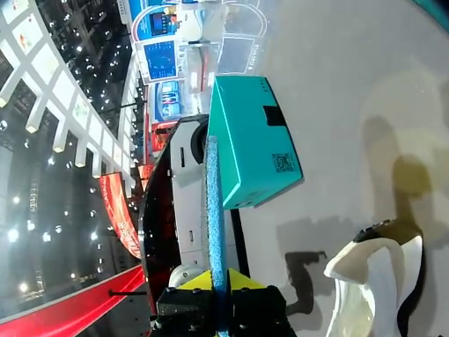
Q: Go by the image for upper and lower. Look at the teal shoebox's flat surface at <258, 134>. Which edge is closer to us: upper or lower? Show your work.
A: Normal (right, down, forward): [0.15, -0.36, -0.92]
Result: lower
